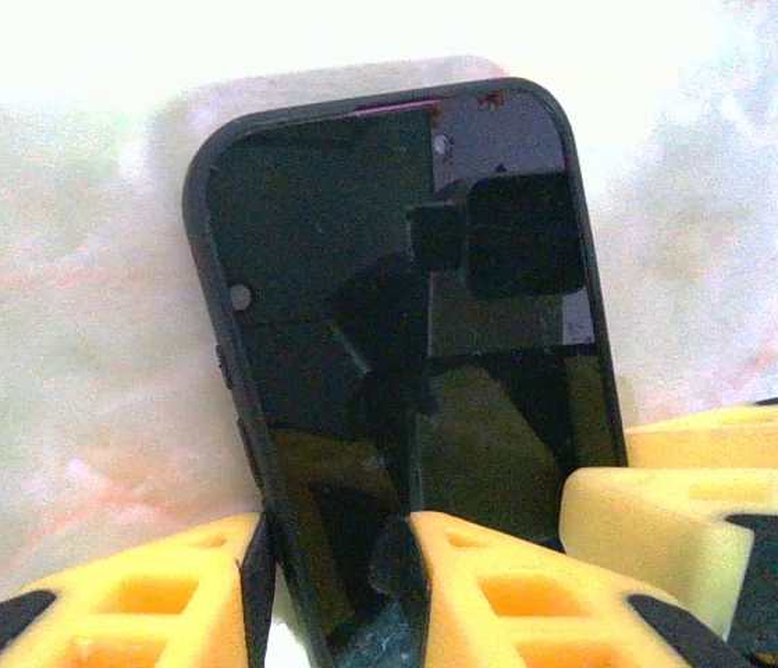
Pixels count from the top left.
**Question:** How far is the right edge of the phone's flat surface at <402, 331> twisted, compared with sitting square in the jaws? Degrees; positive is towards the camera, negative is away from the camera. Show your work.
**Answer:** Normal (right, down, forward): x=0.44, y=0.06, z=-0.90
Line between the fingertips: x=1.00, y=0.01, z=0.09
Result: -21

